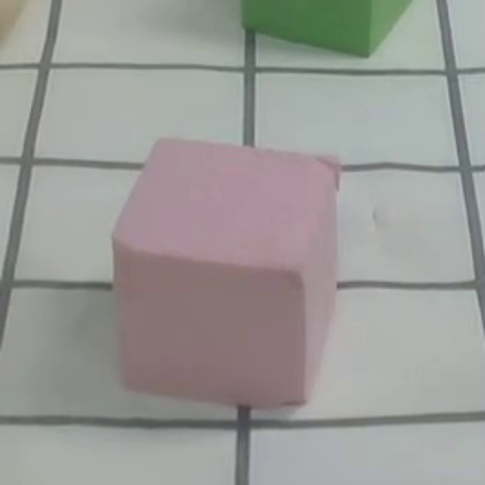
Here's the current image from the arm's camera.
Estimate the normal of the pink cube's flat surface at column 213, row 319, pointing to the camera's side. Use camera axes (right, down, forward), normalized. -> (-0.19, 0.58, -0.79)
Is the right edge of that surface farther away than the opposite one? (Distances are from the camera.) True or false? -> False.
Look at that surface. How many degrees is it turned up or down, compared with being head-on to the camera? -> Down by 39 degrees.
